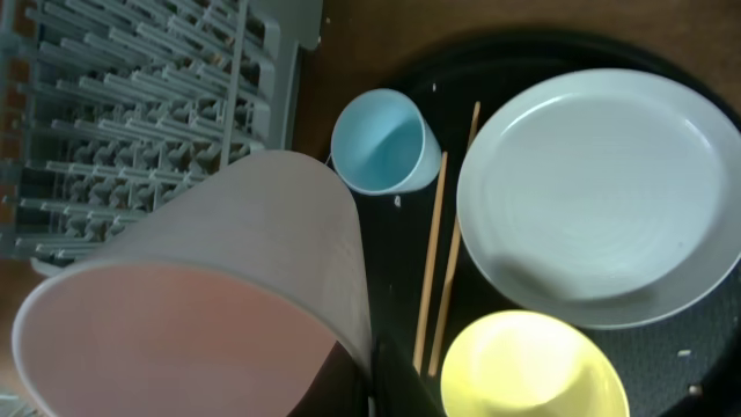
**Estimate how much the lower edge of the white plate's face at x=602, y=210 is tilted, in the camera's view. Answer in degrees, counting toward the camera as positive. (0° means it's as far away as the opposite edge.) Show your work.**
Normal (right, down, forward): (-0.44, -0.05, -0.89)
Result: 3

